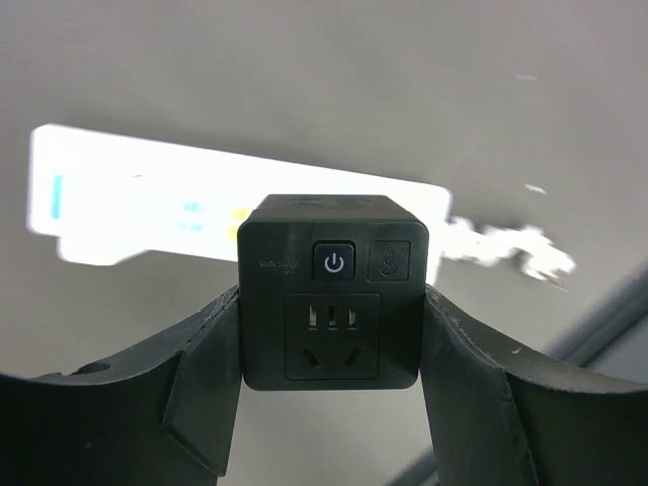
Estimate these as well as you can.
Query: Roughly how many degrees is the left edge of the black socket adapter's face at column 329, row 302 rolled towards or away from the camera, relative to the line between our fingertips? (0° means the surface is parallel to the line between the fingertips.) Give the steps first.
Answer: Normal (right, down, forward): [0.02, 0.16, -0.99]
Line between the fingertips: [1.00, 0.00, -0.03]
Result: 3 degrees towards the camera.
